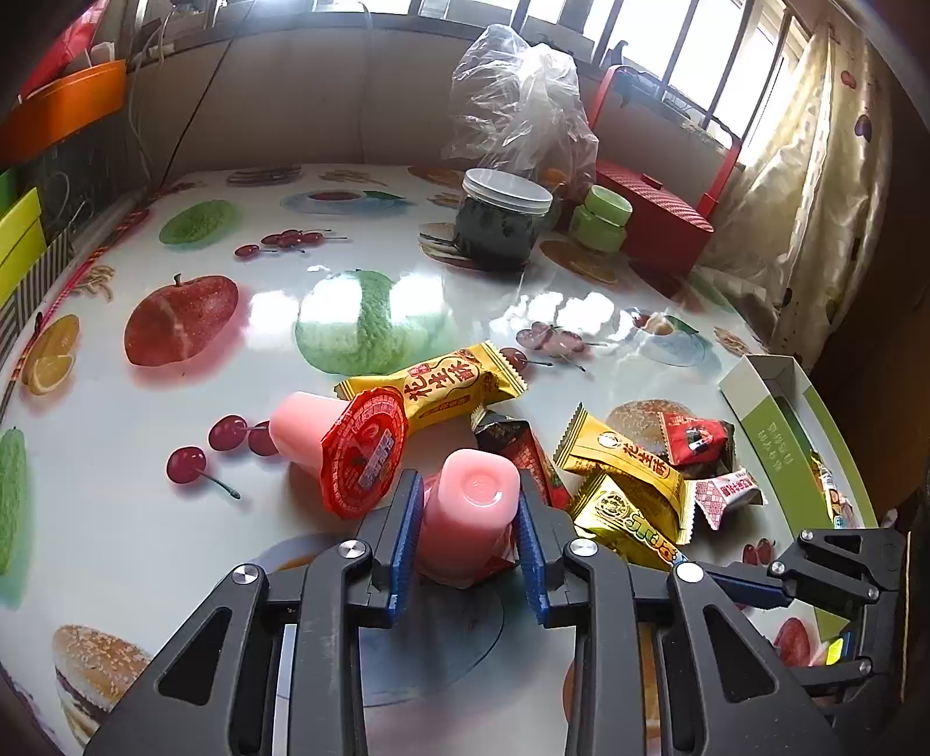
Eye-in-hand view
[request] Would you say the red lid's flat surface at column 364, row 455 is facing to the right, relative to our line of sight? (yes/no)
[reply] Yes
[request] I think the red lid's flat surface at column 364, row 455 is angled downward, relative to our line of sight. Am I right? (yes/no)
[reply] Yes
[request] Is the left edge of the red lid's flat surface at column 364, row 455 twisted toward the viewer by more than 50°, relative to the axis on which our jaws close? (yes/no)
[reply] Yes
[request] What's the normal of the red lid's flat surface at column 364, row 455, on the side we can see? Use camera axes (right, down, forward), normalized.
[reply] x=0.92, y=0.21, z=-0.34
